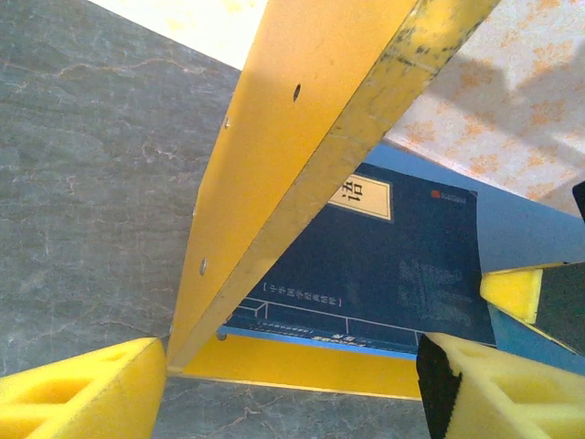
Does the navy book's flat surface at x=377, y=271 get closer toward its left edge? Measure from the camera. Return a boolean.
True

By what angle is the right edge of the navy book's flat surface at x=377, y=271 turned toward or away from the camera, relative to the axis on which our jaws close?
Away by 25°

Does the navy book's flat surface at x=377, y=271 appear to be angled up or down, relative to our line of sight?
Up

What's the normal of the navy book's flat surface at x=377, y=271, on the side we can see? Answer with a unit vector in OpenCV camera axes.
(0.40, -0.46, -0.79)

